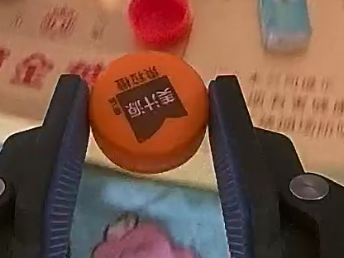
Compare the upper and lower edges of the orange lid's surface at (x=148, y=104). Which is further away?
the upper edge
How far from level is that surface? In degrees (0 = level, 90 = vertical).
11 deg
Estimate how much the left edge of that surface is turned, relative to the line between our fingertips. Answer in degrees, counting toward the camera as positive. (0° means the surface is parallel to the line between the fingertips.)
0
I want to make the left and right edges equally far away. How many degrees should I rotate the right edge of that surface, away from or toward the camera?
0 deg
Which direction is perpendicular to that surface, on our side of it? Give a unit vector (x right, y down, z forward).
[0.04, -0.39, -0.92]
